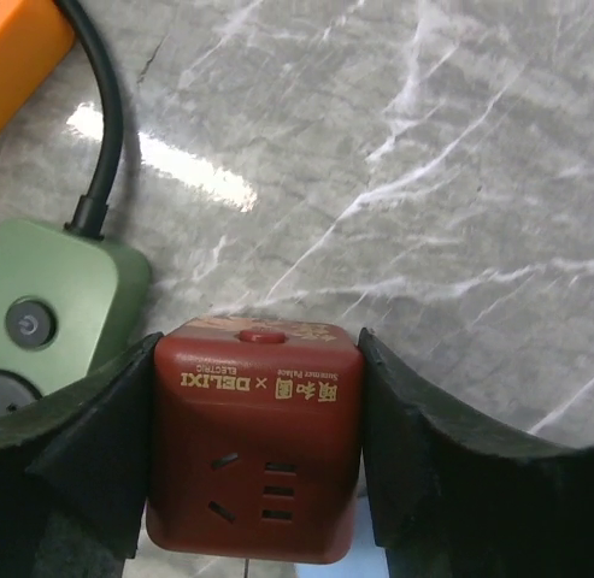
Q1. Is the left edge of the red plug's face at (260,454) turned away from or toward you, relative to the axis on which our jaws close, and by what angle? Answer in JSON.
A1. {"direction": "away", "degrees": 1}

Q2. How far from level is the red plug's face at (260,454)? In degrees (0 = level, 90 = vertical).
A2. 0 degrees

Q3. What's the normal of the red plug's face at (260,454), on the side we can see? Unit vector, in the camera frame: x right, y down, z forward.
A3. x=0.01, y=0.07, z=-1.00

